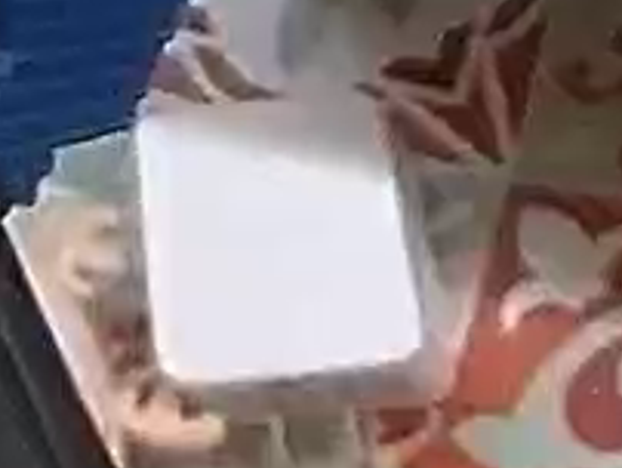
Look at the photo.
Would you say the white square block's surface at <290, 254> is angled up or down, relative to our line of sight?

Up

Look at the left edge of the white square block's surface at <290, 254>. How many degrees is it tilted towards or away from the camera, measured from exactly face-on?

17 degrees away from the camera

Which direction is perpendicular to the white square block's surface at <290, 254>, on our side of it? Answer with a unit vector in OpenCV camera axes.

[-0.27, -0.39, -0.88]

